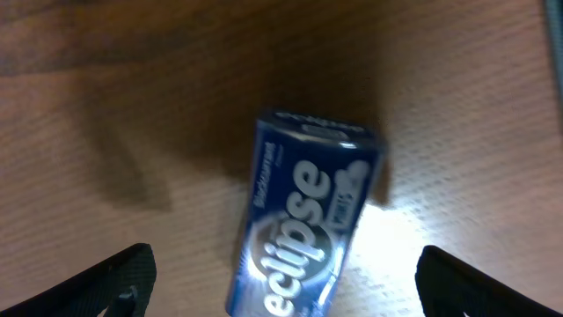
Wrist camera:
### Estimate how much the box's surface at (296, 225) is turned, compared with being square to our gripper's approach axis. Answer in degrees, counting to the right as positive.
-1

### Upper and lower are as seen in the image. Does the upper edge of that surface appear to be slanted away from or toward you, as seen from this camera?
Toward me.

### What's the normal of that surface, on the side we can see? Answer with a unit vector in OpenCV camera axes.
[-0.03, 0.35, -0.94]

